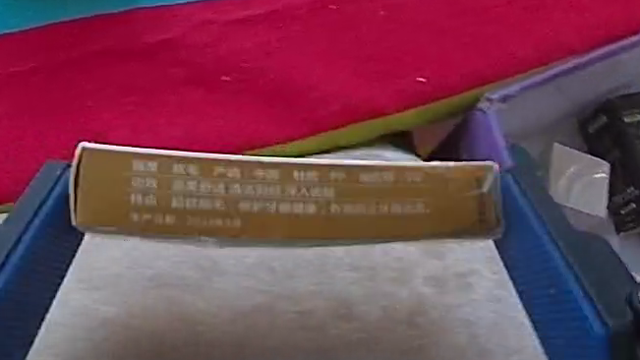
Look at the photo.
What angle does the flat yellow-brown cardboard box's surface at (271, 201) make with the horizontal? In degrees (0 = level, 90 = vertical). 15°
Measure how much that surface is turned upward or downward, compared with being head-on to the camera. up by 4°
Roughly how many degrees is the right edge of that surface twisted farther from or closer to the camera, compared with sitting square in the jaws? farther by 7°
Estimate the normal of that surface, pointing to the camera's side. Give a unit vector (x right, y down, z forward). (0.19, -0.10, -0.98)
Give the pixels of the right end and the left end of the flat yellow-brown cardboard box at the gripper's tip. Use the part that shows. (501, 199) and (69, 188)
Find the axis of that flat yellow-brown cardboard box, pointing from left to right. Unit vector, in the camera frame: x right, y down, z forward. (0.98, 0.02, 0.19)
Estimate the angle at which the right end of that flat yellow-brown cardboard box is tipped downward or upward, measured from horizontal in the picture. down by 2°
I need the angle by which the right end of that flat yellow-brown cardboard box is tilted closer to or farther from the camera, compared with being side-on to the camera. farther by 9°
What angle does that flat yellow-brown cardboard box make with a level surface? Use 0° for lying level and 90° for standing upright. 4°
